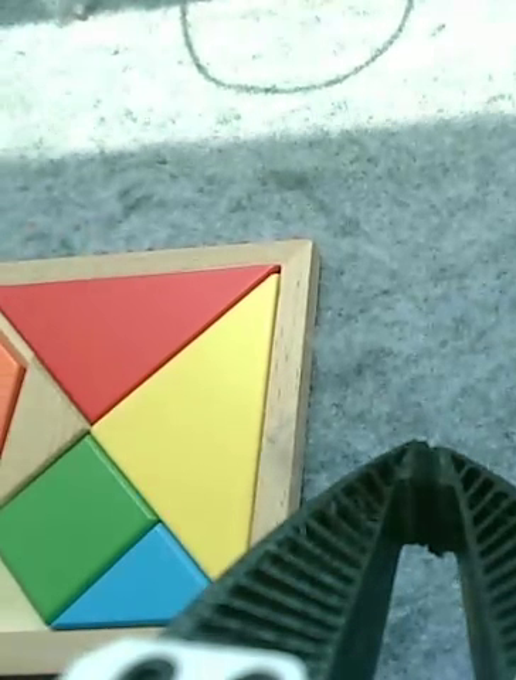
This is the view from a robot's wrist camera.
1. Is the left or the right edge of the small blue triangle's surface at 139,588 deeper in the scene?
the left edge
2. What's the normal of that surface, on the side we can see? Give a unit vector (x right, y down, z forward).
x=-0.36, y=-0.42, z=-0.83
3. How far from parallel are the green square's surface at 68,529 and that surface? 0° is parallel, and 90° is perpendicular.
1 deg
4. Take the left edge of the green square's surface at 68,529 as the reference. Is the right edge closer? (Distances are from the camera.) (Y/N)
Y
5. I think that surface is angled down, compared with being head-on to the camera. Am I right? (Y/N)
N
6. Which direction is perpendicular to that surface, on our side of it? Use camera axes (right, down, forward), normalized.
x=-0.35, y=-0.41, z=-0.84
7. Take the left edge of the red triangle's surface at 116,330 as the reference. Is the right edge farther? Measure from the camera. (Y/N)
N
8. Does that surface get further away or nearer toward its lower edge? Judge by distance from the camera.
nearer
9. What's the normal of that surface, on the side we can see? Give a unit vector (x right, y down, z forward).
x=-0.37, y=-0.45, z=-0.81
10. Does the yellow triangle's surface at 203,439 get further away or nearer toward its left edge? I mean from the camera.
further away
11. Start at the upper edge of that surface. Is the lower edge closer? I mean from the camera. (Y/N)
Y
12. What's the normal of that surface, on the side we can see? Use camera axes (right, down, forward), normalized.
x=-0.35, y=-0.43, z=-0.83
